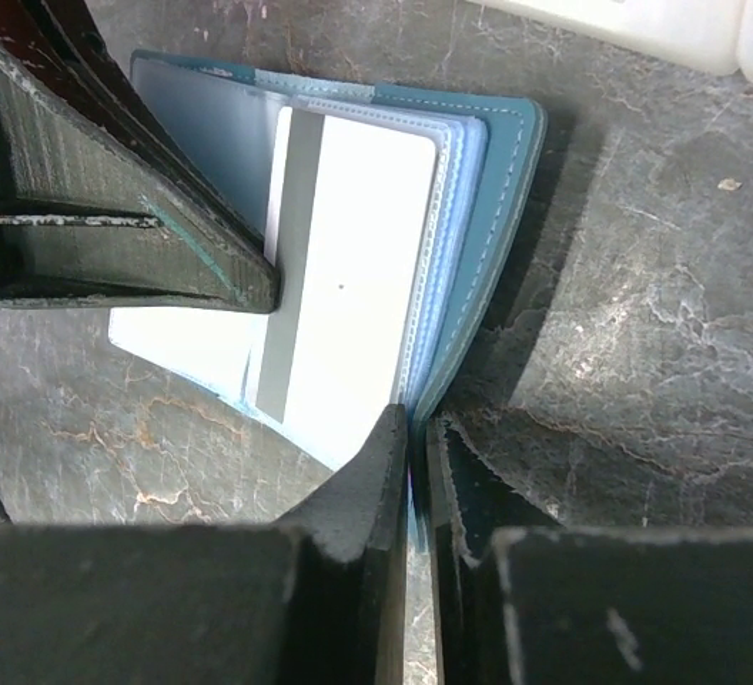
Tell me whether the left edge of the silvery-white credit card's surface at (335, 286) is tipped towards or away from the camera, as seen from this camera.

Away from the camera.

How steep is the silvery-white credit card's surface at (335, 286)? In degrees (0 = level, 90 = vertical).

3 deg.

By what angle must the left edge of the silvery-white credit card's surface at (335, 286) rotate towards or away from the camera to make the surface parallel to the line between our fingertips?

Turn it towards the camera by 40 deg.

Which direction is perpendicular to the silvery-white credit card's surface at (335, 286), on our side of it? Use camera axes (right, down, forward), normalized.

[-0.70, 0.10, -0.70]

